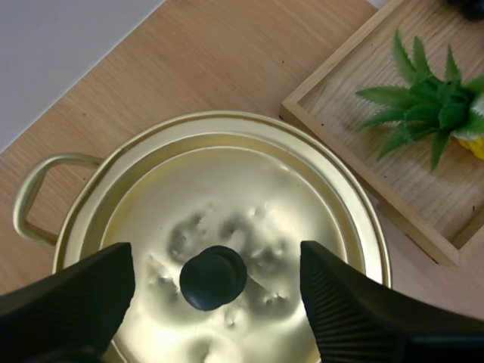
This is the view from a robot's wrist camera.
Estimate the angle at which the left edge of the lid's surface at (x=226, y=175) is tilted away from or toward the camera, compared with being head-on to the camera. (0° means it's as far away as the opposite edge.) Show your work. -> Normal (right, down, forward): [-0.06, -0.19, -0.98]
Result: 6 degrees away
